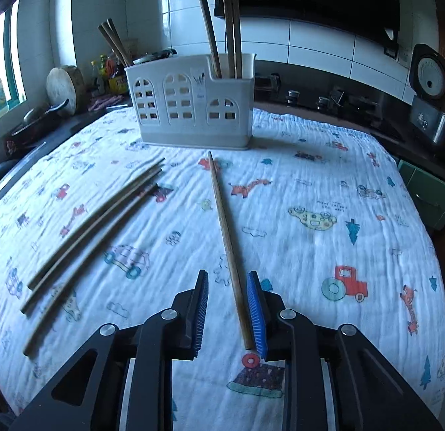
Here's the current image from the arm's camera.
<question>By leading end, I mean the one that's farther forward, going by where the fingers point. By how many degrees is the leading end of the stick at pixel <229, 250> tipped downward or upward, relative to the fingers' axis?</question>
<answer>36 degrees up</answer>
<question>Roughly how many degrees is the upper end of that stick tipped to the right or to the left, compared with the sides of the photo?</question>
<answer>12 degrees left</answer>
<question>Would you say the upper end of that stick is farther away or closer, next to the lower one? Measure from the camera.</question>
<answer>farther away</answer>
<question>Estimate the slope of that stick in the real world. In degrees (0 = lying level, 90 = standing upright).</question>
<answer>2 degrees</answer>
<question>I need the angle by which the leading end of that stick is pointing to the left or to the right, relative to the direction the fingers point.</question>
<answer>11 degrees left</answer>
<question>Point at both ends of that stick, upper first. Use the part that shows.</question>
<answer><209, 151> and <249, 349></answer>
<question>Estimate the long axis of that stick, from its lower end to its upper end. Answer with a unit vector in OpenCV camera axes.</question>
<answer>(-0.15, -0.73, 0.66)</answer>
